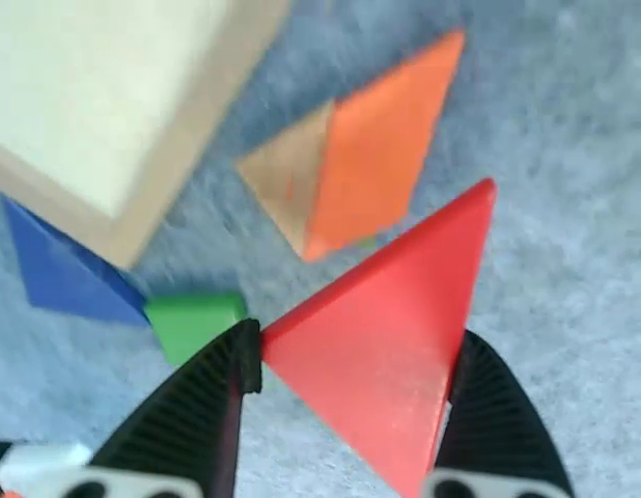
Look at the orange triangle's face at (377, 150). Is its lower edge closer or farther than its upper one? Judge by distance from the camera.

farther

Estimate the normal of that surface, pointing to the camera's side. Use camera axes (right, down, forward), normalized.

x=-0.16, y=0.56, z=-0.81

